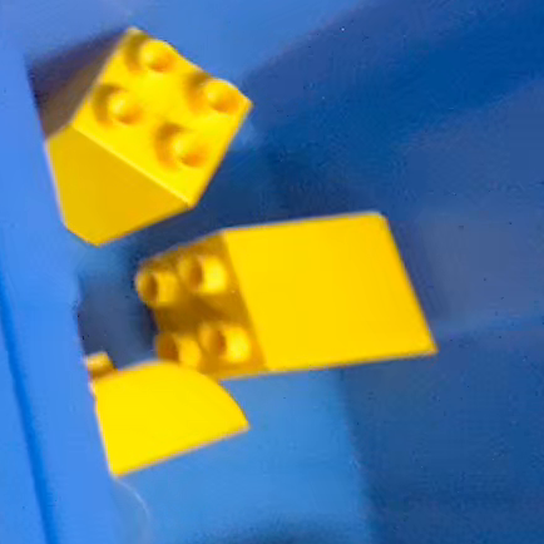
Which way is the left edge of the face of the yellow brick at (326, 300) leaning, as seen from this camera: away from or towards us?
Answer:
towards
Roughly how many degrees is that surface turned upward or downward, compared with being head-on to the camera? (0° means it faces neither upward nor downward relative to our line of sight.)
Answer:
14 degrees up
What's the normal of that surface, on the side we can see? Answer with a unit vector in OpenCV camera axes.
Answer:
x=0.59, y=-0.21, z=-0.78
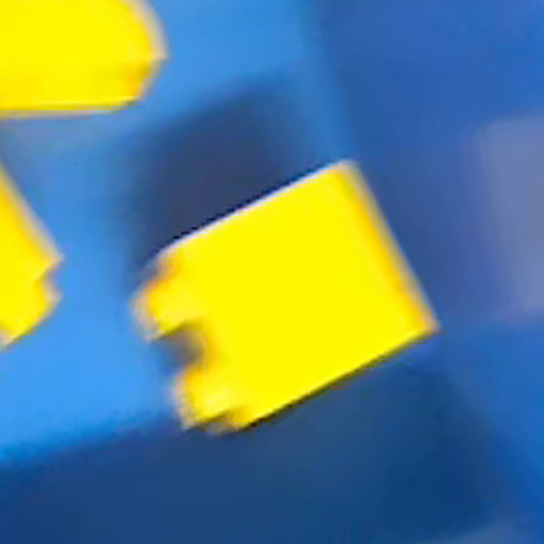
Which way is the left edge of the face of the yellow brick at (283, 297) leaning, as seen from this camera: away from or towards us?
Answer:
towards
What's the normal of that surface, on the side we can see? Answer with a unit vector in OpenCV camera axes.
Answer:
x=0.22, y=-0.13, z=-0.97
